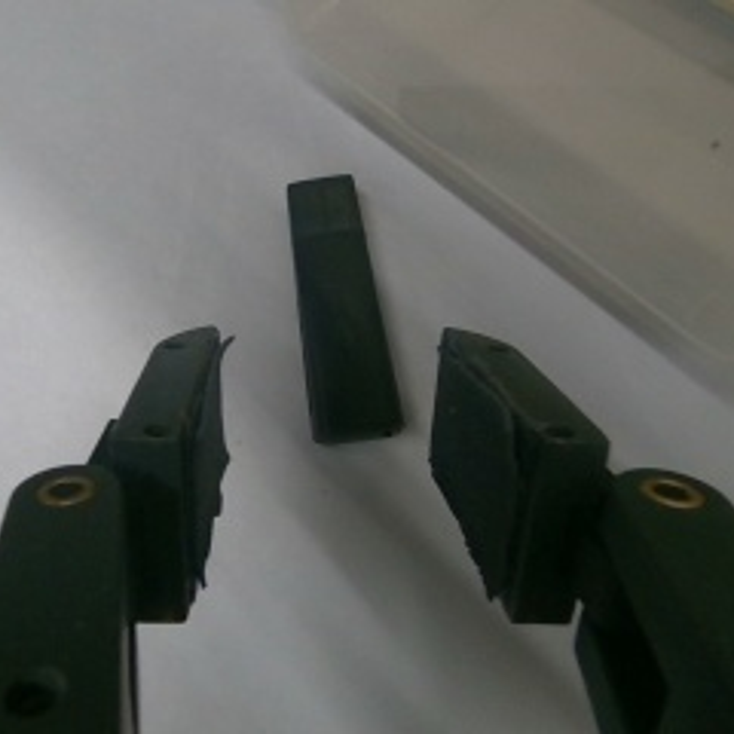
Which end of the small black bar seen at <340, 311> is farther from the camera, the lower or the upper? Upper.
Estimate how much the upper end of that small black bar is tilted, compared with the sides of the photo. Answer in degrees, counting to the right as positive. -8
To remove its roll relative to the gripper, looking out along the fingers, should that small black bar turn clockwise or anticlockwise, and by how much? Turn it clockwise by 7 degrees.
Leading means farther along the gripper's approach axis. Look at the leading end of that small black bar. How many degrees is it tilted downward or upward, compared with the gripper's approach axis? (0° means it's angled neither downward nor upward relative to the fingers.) Up by 50 degrees.
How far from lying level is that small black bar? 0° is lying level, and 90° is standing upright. 1 degree.
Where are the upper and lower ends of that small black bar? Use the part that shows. <321, 178> and <358, 441>
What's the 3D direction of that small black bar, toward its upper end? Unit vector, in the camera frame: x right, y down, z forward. x=-0.14, y=-0.93, z=0.35
